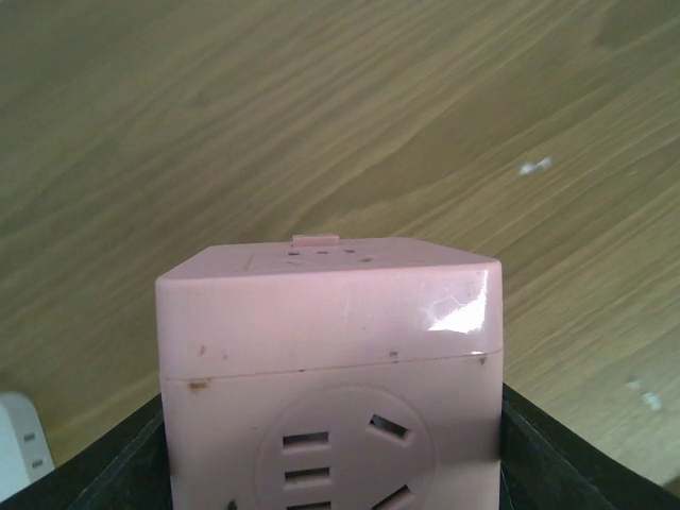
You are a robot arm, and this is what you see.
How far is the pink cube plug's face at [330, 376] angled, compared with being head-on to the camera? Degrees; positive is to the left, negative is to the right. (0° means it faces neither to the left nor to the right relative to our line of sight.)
-6
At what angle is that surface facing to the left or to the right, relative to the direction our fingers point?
8 degrees right
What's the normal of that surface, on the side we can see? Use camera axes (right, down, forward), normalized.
[0.12, 0.05, -0.99]
